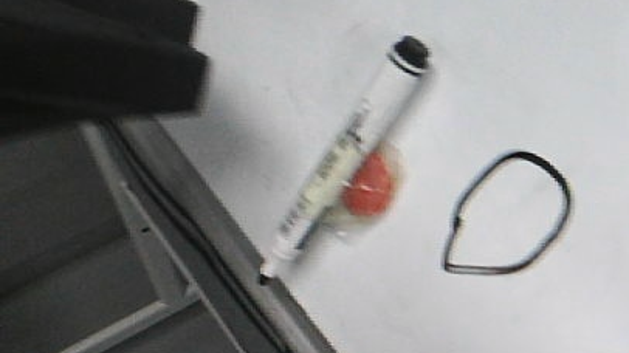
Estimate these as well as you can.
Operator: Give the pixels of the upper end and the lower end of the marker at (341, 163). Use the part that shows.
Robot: (424, 45) and (257, 281)
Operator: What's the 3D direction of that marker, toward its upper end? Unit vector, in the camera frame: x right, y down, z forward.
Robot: (0.49, -0.72, -0.49)
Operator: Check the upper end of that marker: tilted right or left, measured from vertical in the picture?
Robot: Right
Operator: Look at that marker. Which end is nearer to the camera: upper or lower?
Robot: The upper end
